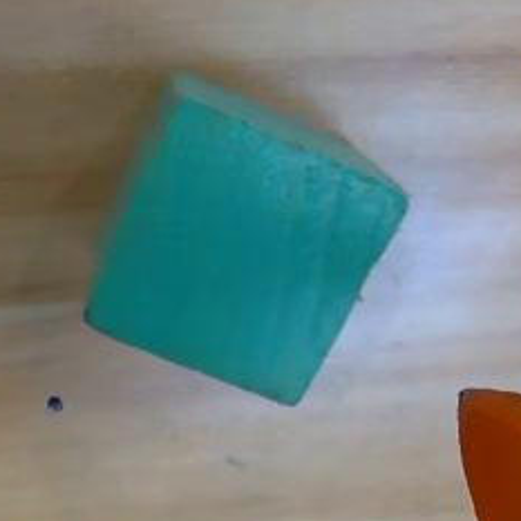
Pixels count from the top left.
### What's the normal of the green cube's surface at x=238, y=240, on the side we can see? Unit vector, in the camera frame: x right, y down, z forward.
x=0.13, y=0.30, z=-0.95

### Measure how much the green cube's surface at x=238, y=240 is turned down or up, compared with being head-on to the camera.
16 degrees down

